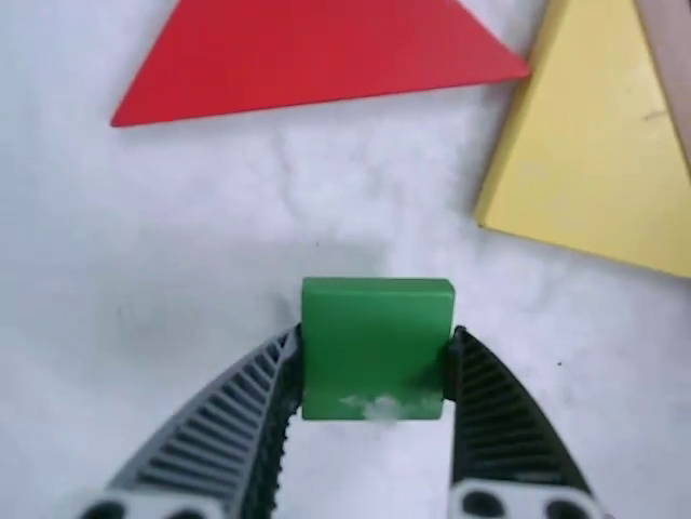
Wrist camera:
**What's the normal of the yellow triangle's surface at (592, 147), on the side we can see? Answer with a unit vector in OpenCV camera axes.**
(-0.01, 0.39, -0.92)

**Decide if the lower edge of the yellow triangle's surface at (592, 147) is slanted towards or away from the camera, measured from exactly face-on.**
away from the camera

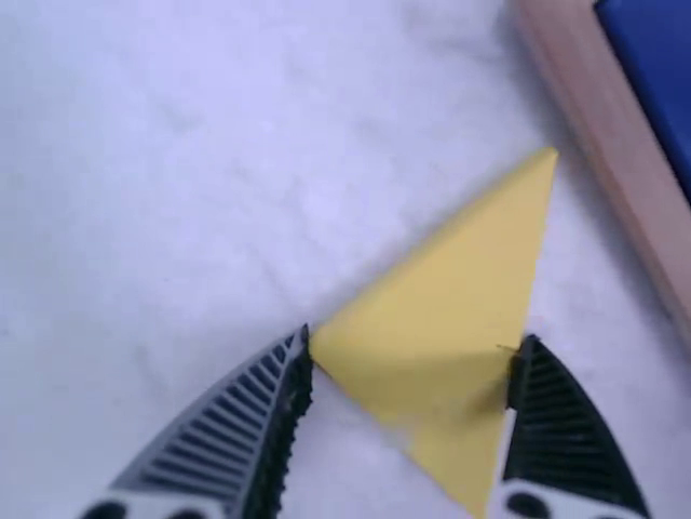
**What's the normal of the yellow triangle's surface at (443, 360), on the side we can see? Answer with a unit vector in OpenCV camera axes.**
(-0.05, 0.25, -0.97)

